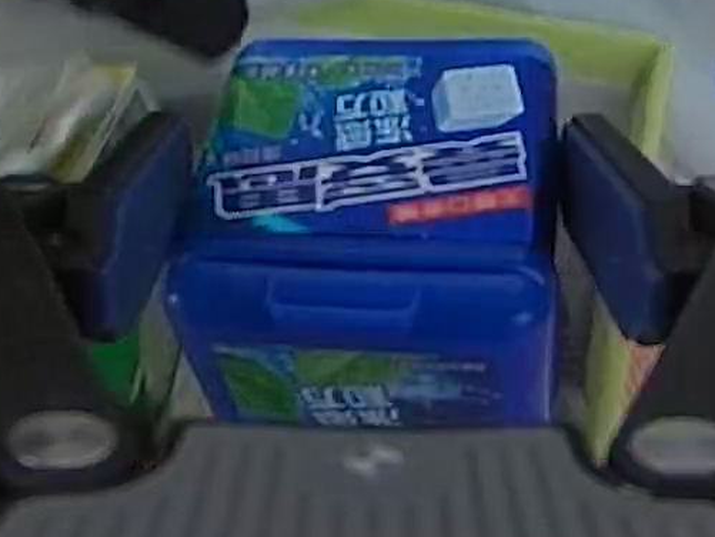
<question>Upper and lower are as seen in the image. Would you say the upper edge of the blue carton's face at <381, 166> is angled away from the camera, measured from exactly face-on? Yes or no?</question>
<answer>yes</answer>
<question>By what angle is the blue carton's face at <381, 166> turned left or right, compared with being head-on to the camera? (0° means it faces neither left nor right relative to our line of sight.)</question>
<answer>6° left</answer>
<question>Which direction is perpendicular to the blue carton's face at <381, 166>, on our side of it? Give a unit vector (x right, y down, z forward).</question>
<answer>(-0.10, -0.52, -0.85)</answer>
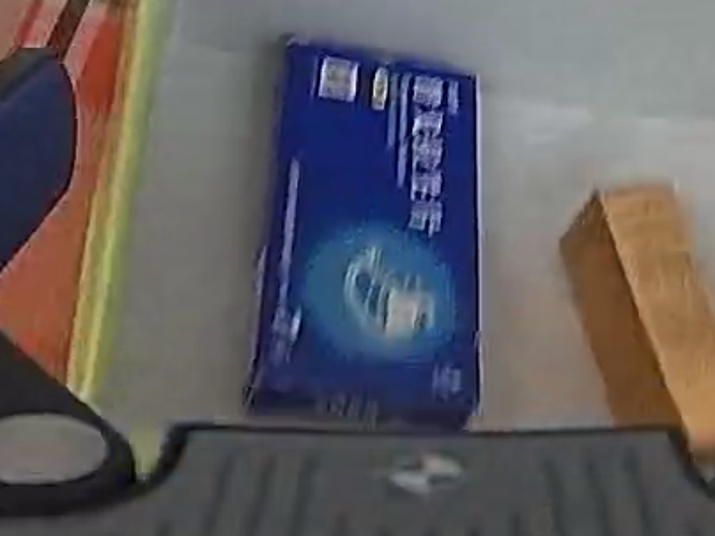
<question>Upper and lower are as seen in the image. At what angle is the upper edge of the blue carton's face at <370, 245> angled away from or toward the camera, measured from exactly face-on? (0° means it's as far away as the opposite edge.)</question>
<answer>28° away</answer>
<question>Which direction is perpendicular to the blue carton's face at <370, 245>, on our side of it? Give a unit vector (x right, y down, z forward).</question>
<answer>(0.28, -0.44, -0.85)</answer>
